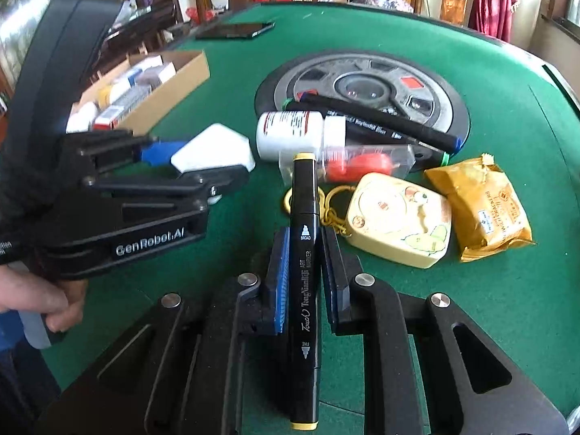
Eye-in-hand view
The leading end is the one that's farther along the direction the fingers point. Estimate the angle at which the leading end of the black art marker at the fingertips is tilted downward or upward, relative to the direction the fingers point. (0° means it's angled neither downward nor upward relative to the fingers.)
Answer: up by 41 deg
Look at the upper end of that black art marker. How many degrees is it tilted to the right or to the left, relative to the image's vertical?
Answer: 0 deg
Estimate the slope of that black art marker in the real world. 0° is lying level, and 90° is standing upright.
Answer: 6 deg
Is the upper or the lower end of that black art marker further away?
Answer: upper
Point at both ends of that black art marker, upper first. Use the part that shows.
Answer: (303, 153) and (303, 430)
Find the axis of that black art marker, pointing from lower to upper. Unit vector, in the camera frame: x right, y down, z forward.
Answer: [0.03, -0.91, 0.41]
